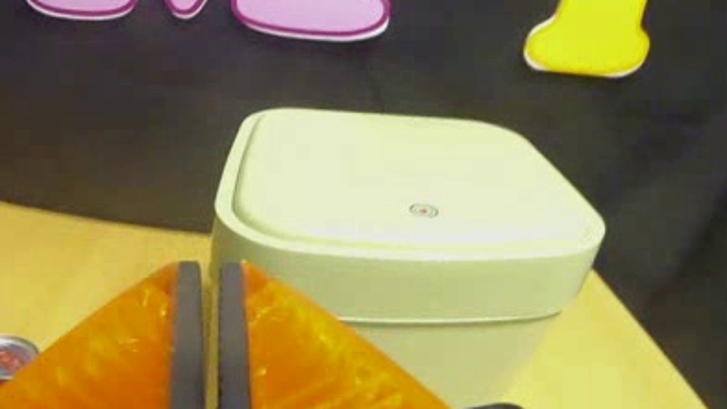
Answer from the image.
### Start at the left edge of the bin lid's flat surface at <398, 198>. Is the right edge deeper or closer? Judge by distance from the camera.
Deeper

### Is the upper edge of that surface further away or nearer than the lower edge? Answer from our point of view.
Further away

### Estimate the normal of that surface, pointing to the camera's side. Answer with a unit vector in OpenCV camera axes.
[0.15, -0.87, -0.47]

